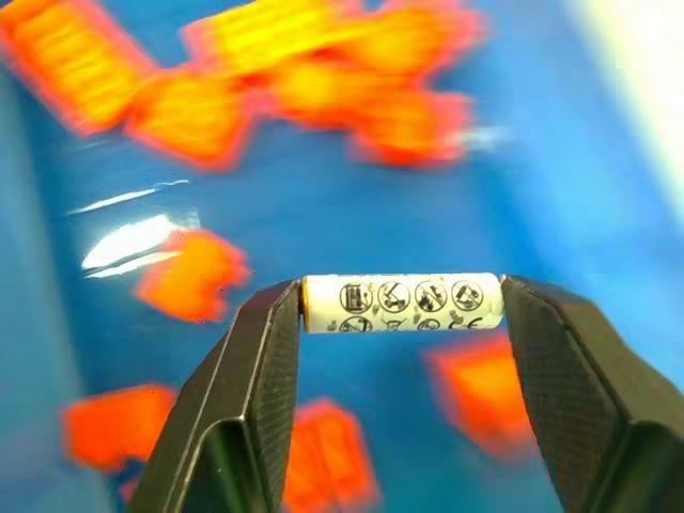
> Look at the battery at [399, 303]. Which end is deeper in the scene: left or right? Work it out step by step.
Ends: right [502, 299]; left [302, 307]
Axis, left to right (right, down, forward): [1.00, -0.03, 0.08]
Result: right
